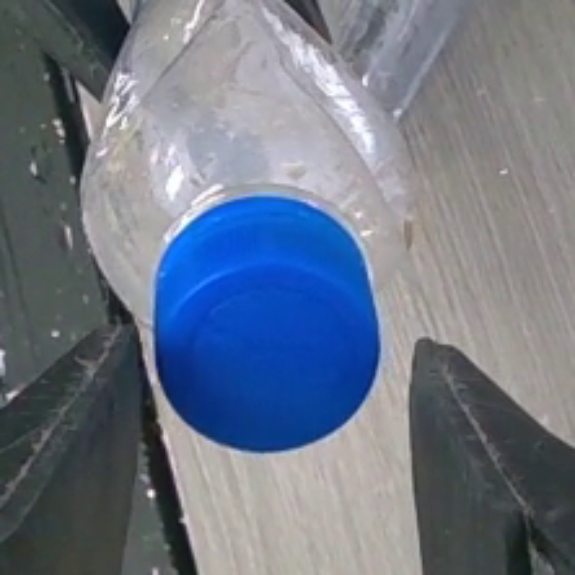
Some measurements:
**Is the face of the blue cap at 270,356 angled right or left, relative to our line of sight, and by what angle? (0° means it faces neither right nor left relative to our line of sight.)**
right by 5°

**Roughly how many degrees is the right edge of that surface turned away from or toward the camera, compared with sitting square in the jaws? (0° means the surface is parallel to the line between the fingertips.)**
away from the camera by 5°

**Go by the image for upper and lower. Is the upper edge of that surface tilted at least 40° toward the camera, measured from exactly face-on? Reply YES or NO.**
NO

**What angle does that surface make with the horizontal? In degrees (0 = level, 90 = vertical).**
37°

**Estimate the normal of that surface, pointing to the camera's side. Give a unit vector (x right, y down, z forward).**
x=0.09, y=0.42, z=-0.90

